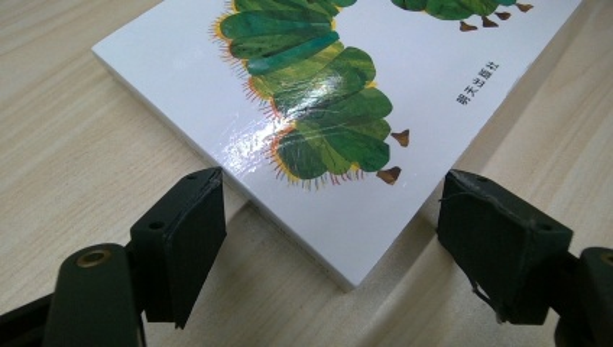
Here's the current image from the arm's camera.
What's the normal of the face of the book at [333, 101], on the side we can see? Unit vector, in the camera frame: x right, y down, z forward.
x=0.02, y=-0.39, z=-0.92

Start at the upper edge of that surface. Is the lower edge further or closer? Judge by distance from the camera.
Closer

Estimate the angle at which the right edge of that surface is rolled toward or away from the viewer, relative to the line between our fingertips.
1 degree away from the viewer

